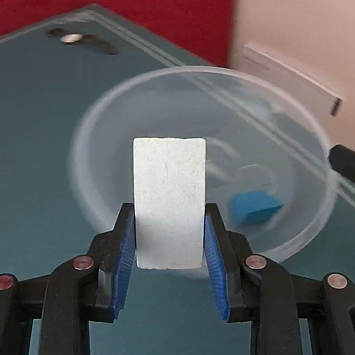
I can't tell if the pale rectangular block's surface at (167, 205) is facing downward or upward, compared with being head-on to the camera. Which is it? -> Down.
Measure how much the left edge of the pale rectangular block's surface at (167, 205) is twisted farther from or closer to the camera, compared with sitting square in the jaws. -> 1° farther.
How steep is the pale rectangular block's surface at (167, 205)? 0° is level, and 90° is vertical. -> 47°.
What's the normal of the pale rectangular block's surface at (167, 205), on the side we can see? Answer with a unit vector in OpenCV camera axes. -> x=0.02, y=0.18, z=-0.98
